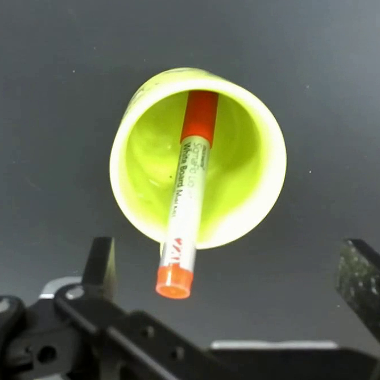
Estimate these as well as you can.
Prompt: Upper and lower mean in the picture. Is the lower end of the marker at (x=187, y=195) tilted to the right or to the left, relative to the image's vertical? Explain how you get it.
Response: Ends: lower (x=172, y=298); upper (x=203, y=90)
Result: to the left

